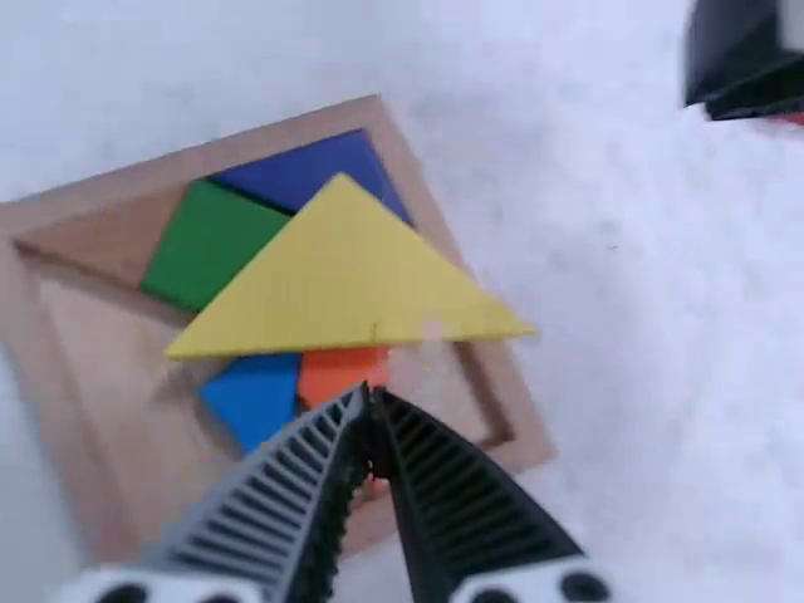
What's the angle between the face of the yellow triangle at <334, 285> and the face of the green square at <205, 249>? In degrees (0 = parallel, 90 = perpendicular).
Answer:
4 degrees
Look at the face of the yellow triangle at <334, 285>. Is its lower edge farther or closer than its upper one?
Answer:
closer
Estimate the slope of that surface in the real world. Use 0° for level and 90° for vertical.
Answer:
4 degrees
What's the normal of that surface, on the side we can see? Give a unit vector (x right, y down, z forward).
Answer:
x=0.20, y=-0.17, z=-0.96
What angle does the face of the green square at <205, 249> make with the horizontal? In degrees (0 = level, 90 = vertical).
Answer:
3 degrees
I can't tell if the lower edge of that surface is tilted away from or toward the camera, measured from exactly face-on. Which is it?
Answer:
toward the camera
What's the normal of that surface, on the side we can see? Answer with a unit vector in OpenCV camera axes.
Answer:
x=0.14, y=-0.14, z=-0.98
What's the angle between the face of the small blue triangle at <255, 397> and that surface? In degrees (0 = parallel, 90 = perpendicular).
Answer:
1 degree
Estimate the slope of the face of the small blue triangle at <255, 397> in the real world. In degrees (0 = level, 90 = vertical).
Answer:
2 degrees
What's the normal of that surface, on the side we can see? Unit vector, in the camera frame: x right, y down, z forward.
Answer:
x=0.16, y=-0.13, z=-0.98
